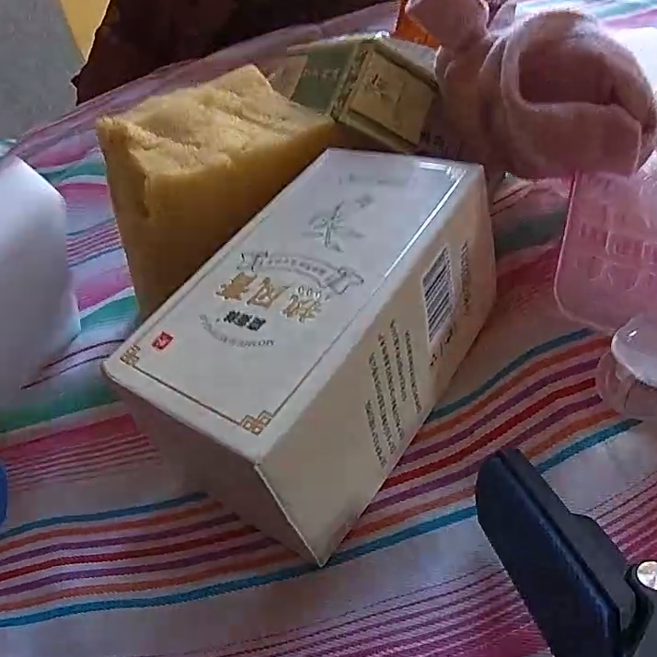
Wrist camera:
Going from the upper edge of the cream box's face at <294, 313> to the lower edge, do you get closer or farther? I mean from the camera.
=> closer
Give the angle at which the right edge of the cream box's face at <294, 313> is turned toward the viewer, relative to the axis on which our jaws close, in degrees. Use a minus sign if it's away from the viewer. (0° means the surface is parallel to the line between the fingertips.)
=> 20
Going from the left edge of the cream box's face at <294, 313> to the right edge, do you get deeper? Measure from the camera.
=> nope
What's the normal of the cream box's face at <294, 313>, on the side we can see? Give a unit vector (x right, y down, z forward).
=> x=-0.24, y=-0.67, z=-0.70
